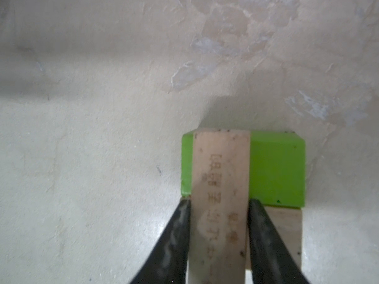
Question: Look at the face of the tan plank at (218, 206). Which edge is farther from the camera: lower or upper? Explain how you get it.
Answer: Normal (right, down, forward): (-0.27, 0.11, -0.96)
Result: Lower

